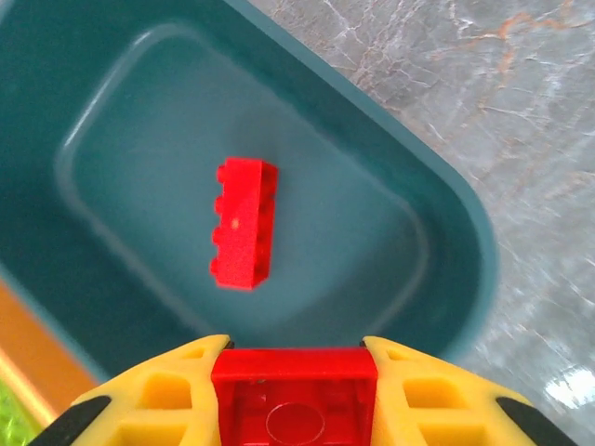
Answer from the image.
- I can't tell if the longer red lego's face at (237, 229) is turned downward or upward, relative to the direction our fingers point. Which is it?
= up
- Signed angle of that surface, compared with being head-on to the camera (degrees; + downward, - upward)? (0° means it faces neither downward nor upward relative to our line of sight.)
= 3
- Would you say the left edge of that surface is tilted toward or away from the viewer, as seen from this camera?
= away
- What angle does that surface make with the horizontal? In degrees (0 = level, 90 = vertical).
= 2 degrees
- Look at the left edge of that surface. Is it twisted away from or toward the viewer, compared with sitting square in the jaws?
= away
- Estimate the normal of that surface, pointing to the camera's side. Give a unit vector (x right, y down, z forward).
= [-0.20, 0.04, -0.98]
